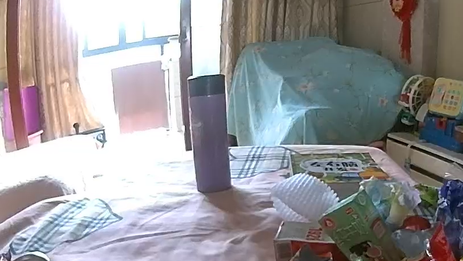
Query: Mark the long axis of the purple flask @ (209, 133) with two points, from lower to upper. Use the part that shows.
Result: (215, 193) and (205, 74)
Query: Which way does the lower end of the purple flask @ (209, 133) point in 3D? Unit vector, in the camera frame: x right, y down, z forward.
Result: [0.09, 0.99, 0.10]
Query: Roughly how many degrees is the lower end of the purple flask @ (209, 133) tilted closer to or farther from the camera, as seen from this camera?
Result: farther by 6°
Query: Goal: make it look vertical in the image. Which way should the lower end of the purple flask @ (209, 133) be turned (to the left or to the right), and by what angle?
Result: turn it left by 5°
